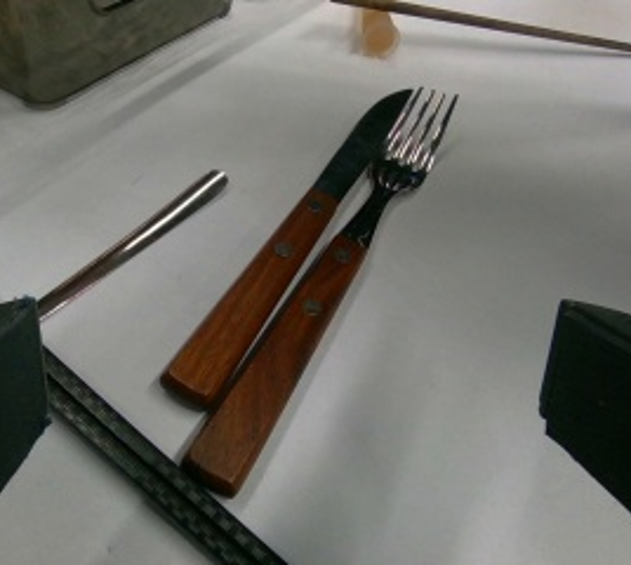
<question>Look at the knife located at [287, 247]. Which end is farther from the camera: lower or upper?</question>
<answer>upper</answer>
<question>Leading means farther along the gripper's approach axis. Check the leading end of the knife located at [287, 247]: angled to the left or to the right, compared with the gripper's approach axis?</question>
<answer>right</answer>
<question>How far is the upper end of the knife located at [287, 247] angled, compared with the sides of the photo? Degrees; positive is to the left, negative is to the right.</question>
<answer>-36</answer>
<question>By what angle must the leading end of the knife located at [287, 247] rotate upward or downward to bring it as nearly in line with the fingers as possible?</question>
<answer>turn it 27 degrees down</answer>
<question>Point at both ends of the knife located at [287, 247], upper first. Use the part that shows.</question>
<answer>[404, 87] and [177, 396]</answer>
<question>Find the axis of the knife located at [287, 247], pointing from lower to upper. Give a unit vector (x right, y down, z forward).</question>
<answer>x=0.39, y=-0.62, z=0.68</answer>
